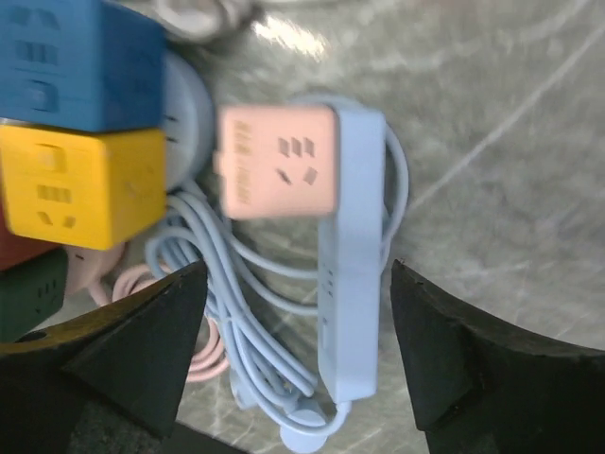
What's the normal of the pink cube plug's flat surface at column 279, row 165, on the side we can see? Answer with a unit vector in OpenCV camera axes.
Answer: x=0.16, y=0.15, z=-0.98
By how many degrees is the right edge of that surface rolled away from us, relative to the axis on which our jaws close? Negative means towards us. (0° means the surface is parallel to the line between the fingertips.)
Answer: 11
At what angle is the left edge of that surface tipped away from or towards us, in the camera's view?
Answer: towards by 6°
